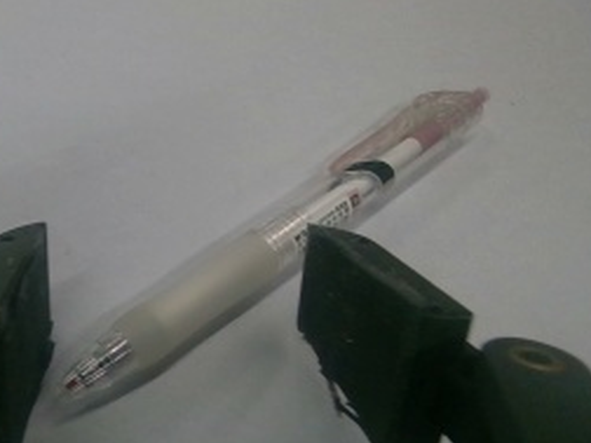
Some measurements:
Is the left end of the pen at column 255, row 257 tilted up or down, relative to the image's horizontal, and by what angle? down by 38°
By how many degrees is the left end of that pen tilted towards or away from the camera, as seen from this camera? towards by 42°
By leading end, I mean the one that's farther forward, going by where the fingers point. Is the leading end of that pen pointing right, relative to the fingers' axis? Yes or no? yes
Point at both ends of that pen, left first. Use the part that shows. column 68, row 401 and column 479, row 85
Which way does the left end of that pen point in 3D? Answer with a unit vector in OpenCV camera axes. [-0.61, 0.48, -0.63]
